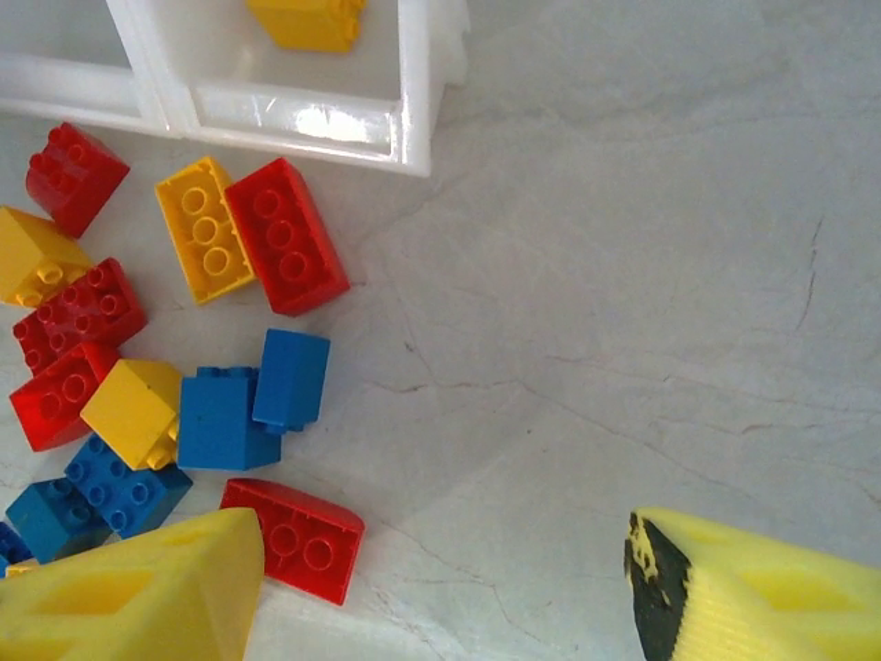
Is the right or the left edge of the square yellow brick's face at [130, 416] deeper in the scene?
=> left
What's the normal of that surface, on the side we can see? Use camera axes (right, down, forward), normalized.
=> (-0.18, -0.10, -0.98)
